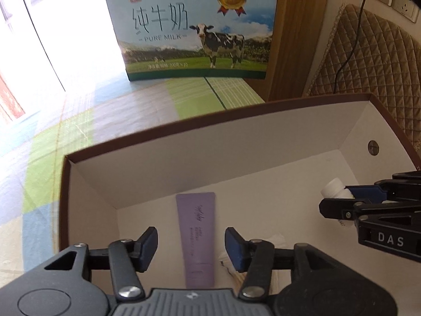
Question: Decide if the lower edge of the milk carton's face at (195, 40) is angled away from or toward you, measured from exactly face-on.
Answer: Away.

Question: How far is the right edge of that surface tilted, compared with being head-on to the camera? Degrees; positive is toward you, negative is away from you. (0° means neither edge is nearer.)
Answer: 3

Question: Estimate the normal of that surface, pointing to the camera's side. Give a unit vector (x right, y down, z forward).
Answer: (-0.02, 0.81, -0.58)

